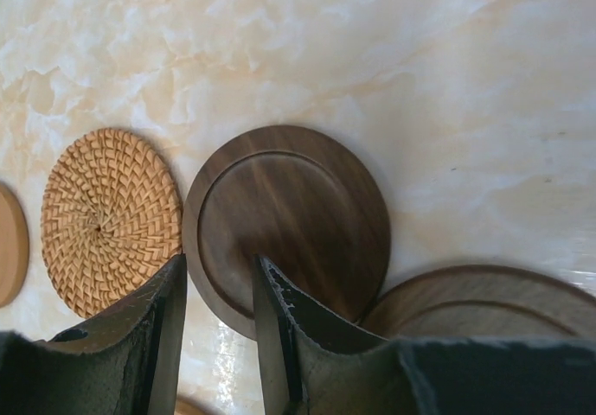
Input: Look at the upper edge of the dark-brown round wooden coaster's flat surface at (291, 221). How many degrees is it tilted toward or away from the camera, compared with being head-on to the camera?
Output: Toward the camera by 2 degrees.
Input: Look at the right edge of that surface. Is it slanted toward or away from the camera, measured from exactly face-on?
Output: Toward the camera.
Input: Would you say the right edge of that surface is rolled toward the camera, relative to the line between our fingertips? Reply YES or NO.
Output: YES
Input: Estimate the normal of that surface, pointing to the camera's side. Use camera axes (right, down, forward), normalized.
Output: x=-0.32, y=0.00, z=-0.95
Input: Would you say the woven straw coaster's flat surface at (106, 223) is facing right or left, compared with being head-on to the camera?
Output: Left.
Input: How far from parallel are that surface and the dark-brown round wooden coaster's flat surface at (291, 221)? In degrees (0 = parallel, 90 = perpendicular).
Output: 1 degree.
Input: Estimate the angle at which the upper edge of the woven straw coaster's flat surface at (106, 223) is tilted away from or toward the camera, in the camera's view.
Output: Toward the camera by 4 degrees.
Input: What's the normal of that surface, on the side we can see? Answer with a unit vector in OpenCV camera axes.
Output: x=-0.33, y=0.02, z=-0.94
